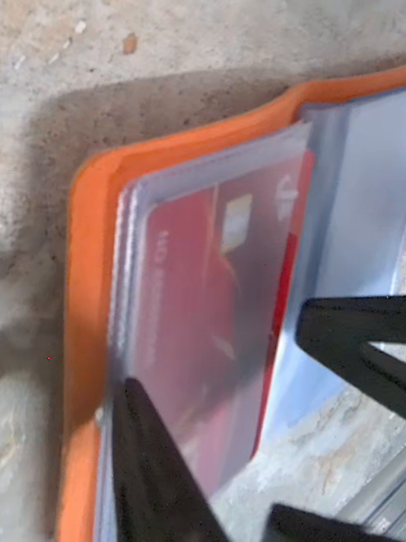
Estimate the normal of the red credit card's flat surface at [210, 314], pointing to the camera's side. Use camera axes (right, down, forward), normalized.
(0.73, 0.43, -0.53)
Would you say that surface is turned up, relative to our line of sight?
no
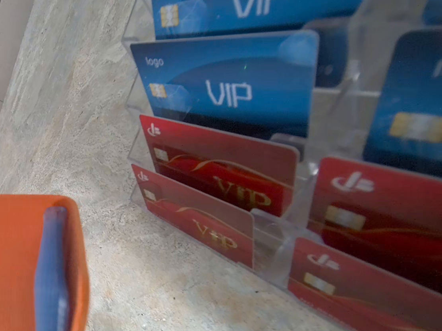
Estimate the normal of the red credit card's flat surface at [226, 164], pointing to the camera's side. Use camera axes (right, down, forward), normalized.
(-0.58, 0.60, -0.56)
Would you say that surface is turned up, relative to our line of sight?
no
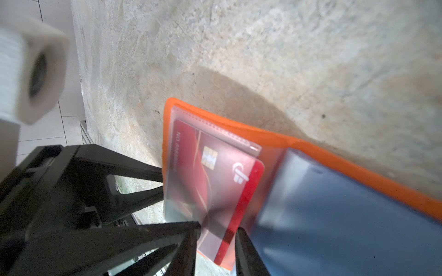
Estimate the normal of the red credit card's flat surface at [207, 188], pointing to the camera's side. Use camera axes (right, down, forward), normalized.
(-0.45, 0.27, -0.85)
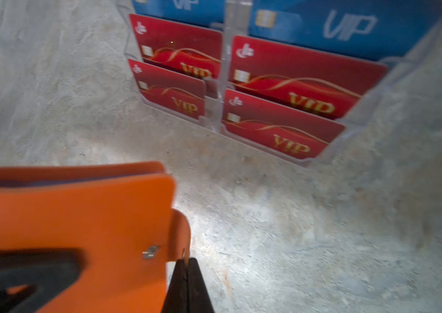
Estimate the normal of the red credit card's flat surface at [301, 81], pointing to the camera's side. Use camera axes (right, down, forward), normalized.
(-0.41, 0.76, -0.50)
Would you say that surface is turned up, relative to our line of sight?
no
